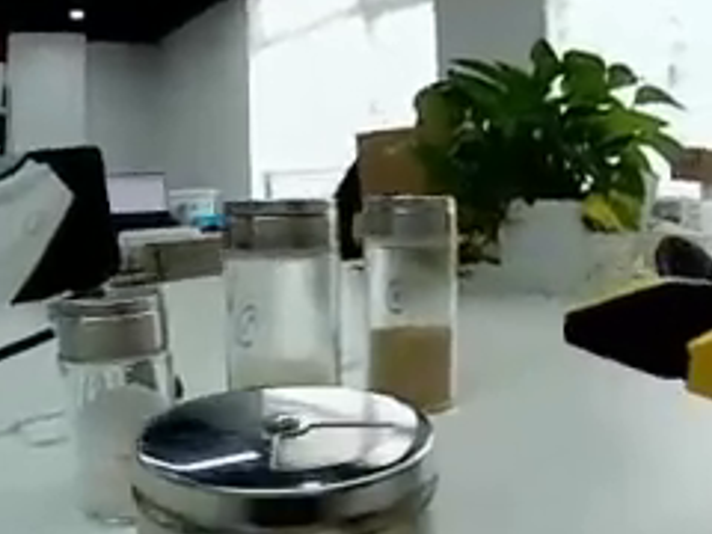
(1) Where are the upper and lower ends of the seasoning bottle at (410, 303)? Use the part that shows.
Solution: (410, 196) and (407, 410)
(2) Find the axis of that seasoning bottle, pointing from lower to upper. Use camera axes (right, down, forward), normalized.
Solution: [0.00, -1.00, -0.09]
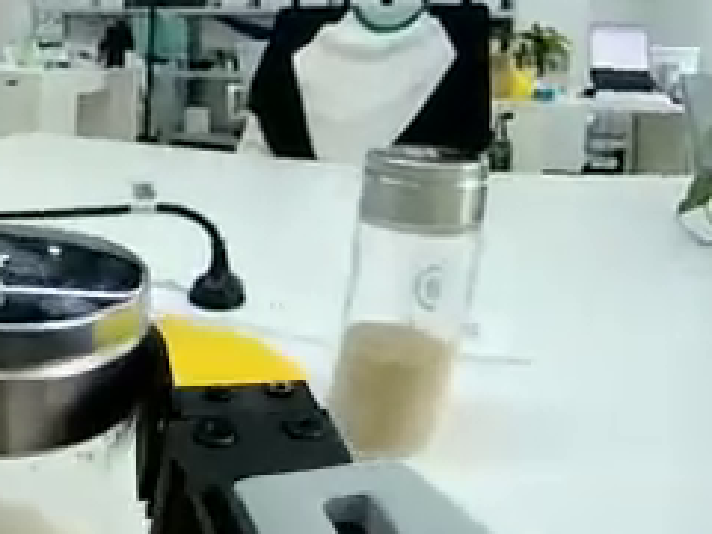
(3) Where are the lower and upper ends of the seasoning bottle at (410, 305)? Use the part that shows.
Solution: (372, 456) and (430, 149)
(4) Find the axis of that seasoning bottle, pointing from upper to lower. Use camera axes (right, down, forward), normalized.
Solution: [-0.10, 0.95, 0.31]
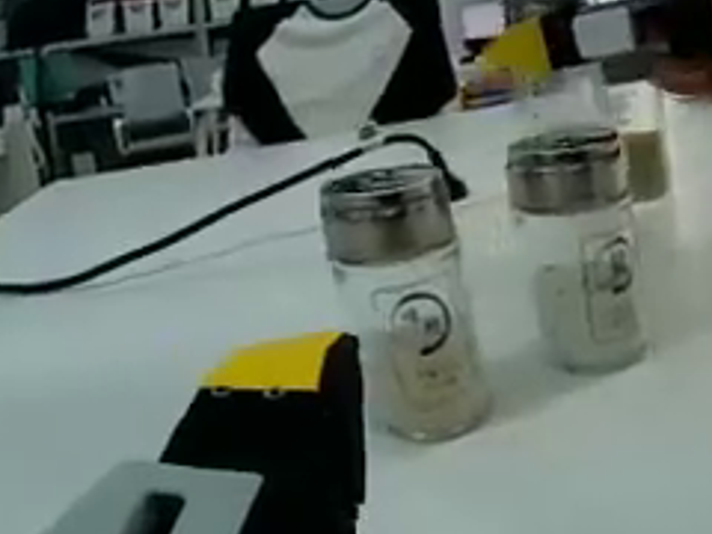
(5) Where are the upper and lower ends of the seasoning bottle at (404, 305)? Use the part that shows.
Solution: (378, 167) and (440, 439)
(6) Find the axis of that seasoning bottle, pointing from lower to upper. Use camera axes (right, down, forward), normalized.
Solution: [-0.18, -0.95, -0.26]
